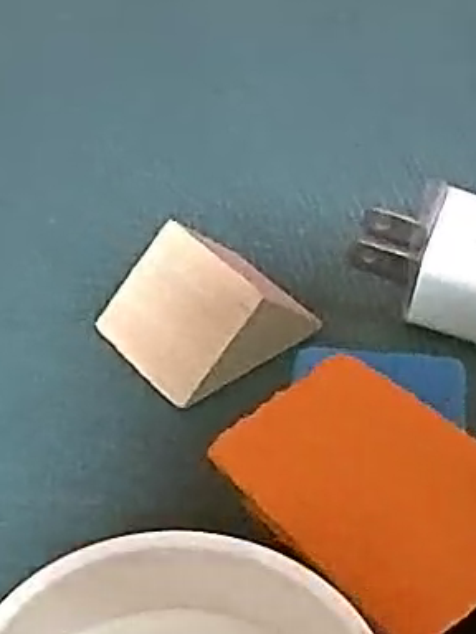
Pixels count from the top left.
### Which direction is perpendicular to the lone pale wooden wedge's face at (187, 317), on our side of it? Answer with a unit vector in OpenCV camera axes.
x=-0.46, y=-0.26, z=-0.85

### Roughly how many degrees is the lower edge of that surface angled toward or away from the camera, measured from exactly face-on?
toward by 17 degrees

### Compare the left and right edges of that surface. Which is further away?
left

